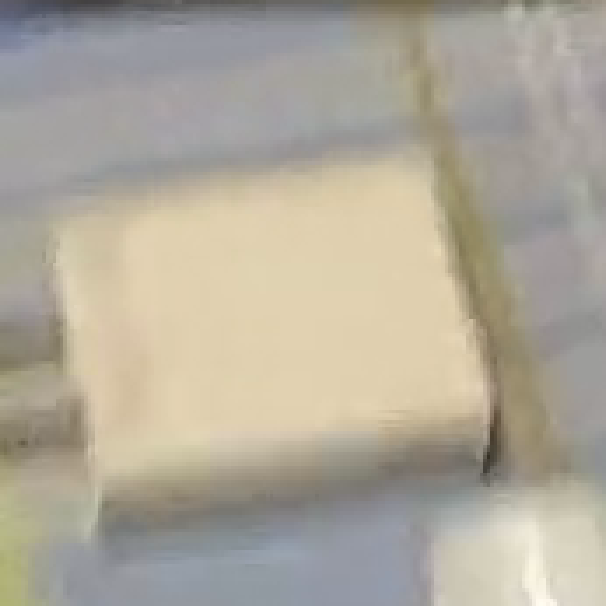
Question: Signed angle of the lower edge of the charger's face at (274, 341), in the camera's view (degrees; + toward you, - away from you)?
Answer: 22

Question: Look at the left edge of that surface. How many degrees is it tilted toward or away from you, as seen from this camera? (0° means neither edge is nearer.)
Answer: toward me by 3°

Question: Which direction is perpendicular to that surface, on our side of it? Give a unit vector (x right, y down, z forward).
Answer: (0.06, -0.38, -0.92)

